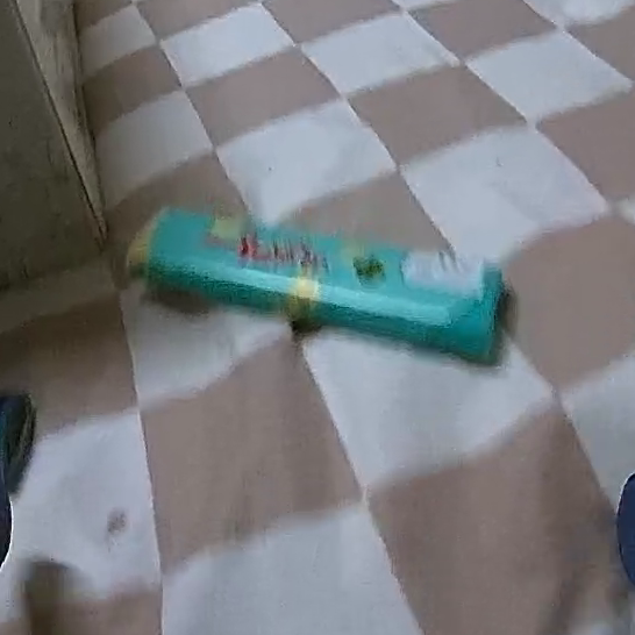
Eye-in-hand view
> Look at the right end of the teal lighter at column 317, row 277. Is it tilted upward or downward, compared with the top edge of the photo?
Down.
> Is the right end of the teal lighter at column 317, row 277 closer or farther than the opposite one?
Closer.
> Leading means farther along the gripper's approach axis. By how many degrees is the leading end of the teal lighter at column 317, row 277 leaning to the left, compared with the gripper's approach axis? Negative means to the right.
67
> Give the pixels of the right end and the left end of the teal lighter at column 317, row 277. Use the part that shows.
column 502, row 318 and column 133, row 236
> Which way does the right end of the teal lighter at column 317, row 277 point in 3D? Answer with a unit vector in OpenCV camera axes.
x=0.92, y=0.22, z=-0.33
